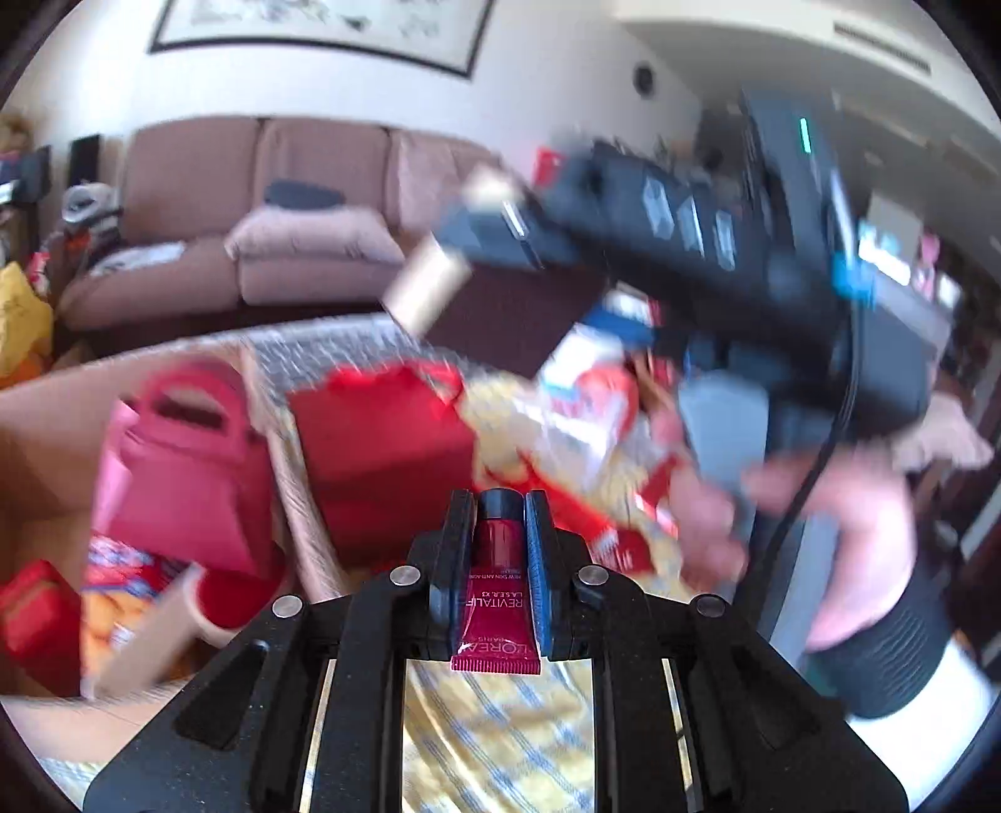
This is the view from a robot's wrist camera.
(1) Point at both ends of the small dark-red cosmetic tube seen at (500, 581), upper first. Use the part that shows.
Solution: (502, 488) and (498, 674)
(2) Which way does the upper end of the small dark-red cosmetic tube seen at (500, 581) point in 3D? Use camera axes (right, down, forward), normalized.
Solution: (0.02, -0.50, 0.87)
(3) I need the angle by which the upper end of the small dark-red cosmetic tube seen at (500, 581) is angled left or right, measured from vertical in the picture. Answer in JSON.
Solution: {"direction": "right", "degrees": 1}
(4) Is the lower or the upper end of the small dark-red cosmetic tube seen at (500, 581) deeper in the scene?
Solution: the upper end
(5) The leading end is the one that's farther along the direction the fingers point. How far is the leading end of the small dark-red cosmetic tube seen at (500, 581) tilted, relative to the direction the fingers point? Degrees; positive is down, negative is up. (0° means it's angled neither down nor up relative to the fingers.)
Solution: -14
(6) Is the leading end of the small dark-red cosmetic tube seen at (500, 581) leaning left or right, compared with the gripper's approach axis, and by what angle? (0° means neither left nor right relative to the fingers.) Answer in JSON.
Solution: {"direction": "right", "degrees": 2}
